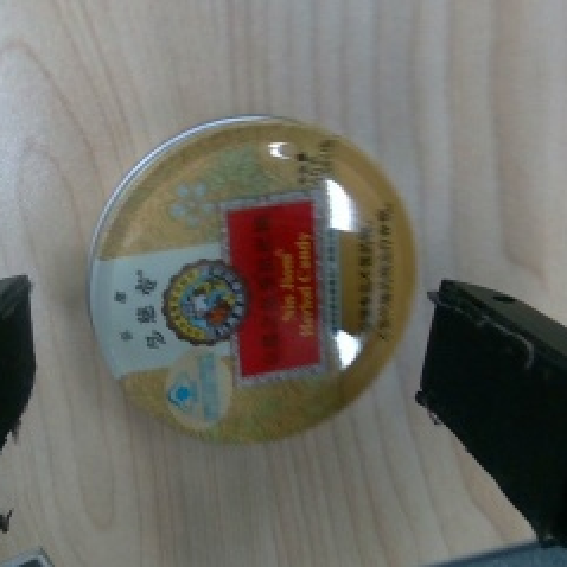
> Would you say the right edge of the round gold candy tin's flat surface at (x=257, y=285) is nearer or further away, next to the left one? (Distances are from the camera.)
Further away
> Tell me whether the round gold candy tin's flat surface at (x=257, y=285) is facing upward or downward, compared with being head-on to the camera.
Downward
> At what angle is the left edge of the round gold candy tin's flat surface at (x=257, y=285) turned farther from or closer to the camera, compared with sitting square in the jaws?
8 degrees closer to the camera
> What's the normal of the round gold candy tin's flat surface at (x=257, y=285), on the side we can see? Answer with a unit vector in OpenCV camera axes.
[0.33, 0.27, -0.90]
